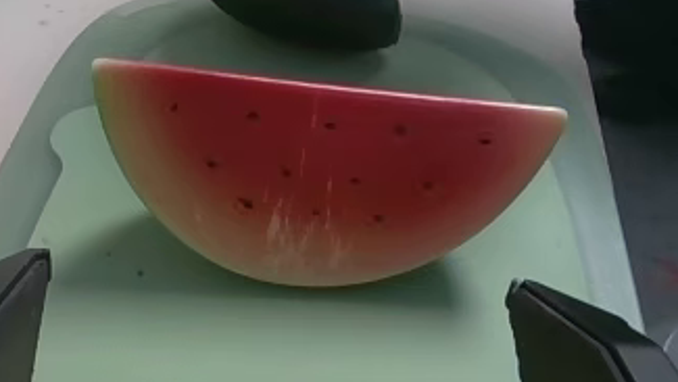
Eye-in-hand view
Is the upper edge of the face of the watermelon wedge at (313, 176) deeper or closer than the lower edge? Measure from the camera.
closer

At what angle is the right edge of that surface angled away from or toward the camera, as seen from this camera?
4 degrees away

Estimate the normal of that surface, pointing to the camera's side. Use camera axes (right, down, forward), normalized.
(0.09, 0.37, -0.92)

